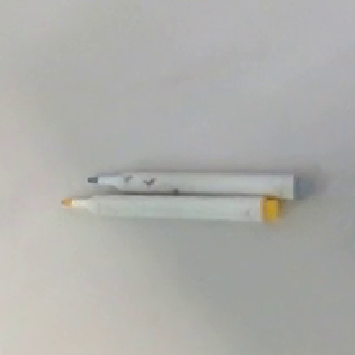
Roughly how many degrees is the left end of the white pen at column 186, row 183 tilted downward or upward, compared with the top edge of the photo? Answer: 1 deg upward
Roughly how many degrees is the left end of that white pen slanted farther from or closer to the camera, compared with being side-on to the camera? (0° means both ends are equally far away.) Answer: 8 deg farther from the camera
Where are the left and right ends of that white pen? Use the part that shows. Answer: column 89, row 181 and column 296, row 185
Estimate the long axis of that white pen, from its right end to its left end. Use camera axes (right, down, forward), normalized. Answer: [-0.99, -0.02, 0.15]
